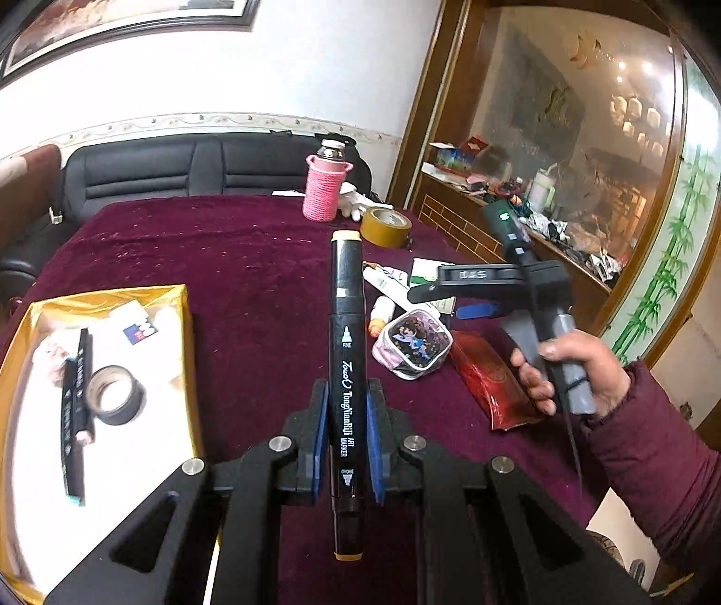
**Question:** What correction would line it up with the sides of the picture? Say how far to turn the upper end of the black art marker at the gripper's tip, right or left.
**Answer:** 0°

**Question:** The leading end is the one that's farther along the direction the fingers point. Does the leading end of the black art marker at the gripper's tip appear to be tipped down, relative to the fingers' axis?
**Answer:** no

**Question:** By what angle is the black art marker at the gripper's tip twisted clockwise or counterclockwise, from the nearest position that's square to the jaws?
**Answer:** counterclockwise by 1°

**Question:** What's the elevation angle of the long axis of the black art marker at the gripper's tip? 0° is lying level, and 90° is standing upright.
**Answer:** 38°

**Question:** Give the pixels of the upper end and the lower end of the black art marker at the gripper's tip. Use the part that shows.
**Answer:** (346, 230) and (348, 561)

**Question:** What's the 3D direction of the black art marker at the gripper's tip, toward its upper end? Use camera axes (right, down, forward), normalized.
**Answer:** x=-0.02, y=-0.96, z=0.27

